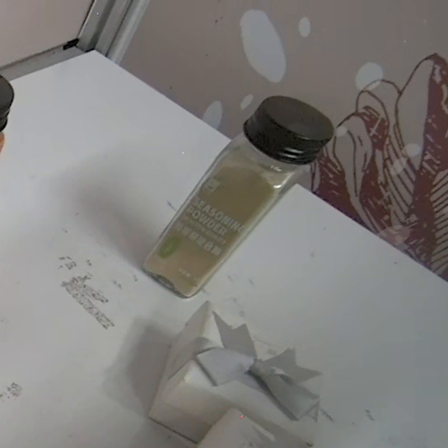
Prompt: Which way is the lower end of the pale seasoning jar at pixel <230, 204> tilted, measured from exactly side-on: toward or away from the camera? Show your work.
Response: Ends: lower <163, 285>; upper <310, 105>
Axis, upper to lower (right, down, forward): [-0.55, 0.74, 0.38]
Result: Away

